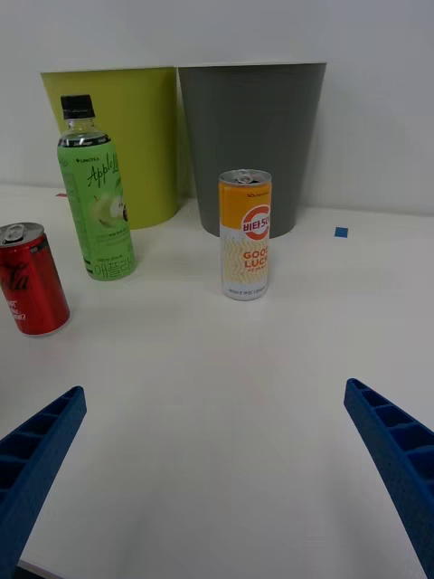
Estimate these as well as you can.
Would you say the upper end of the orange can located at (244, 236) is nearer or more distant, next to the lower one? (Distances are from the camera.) Nearer
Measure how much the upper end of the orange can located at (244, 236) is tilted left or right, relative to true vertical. 1 deg right
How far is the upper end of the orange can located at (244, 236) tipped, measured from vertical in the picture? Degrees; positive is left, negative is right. -1
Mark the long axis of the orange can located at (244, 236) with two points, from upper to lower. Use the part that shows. (246, 169) and (243, 299)
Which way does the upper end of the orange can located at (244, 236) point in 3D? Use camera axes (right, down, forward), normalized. x=-0.02, y=-0.84, z=-0.54
